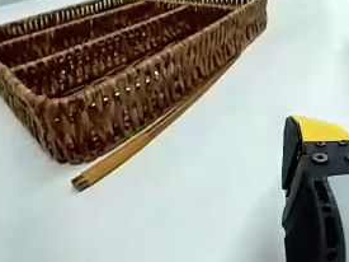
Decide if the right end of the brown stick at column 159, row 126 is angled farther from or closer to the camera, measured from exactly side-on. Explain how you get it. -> Ends: right column 238, row 55; left column 73, row 186
Axis, left to right (right, down, forward): x=0.57, y=-0.53, z=0.63
Result: farther
